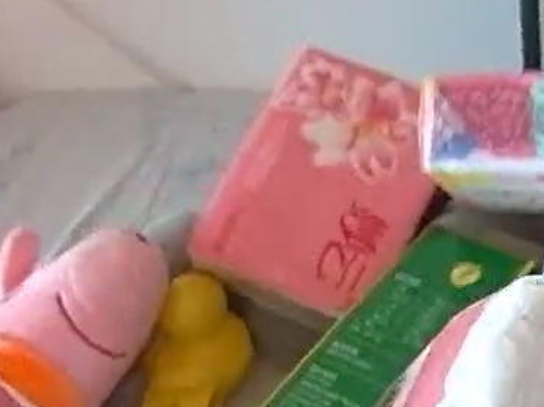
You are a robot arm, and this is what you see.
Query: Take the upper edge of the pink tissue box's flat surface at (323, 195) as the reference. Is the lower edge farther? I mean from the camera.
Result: No.
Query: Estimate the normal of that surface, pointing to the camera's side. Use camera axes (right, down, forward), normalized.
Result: [-0.07, -0.34, -0.94]
